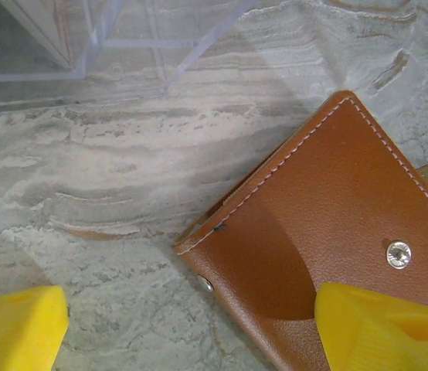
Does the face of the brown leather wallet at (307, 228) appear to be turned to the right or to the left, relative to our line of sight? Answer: right
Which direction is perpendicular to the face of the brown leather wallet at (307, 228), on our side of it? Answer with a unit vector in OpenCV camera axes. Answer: x=0.21, y=-0.03, z=-0.98
